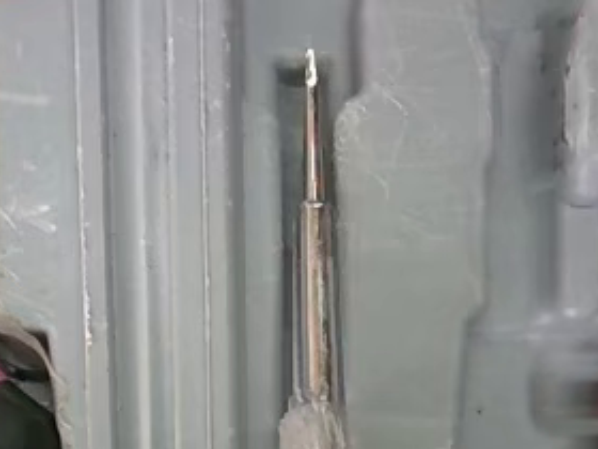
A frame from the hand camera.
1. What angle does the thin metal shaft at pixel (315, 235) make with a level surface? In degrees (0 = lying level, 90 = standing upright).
3°
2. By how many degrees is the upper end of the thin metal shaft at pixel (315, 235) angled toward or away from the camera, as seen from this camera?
away by 20°
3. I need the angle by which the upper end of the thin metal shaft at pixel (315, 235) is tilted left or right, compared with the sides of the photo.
0°
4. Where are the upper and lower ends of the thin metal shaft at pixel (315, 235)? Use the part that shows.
(315, 49) and (316, 401)
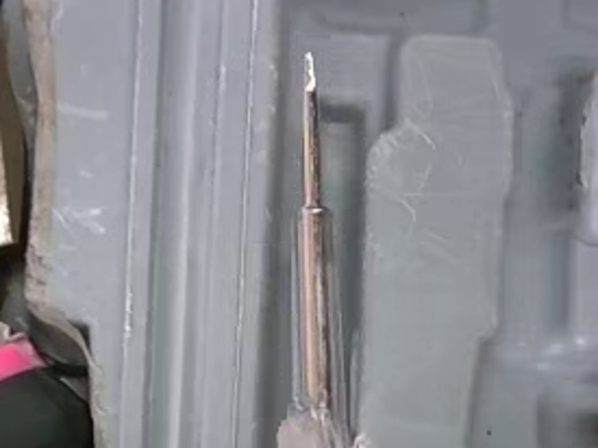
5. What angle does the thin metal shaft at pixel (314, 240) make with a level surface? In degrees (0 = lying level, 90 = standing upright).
6°
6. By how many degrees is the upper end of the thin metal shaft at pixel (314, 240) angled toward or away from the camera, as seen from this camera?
away by 26°
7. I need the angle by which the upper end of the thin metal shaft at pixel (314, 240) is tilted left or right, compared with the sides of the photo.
left by 1°
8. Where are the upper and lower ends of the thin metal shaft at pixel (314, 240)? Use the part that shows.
(309, 55) and (318, 405)
